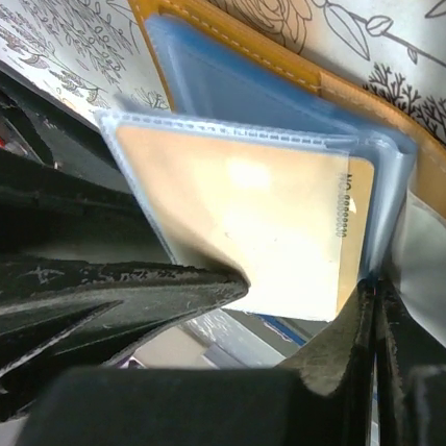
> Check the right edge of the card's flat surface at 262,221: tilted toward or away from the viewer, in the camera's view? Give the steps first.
Normal (right, down, forward): [-0.31, 0.79, -0.53]
Result: Toward.
